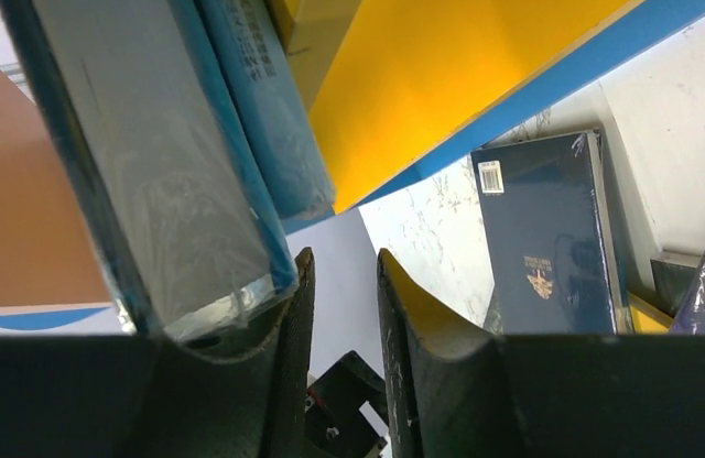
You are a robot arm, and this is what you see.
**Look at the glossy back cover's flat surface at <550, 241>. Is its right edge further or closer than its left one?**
closer

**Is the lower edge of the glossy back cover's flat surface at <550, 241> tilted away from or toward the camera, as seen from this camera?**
away

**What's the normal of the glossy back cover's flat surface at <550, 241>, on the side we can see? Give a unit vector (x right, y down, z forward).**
[-0.93, 0.20, -0.31]

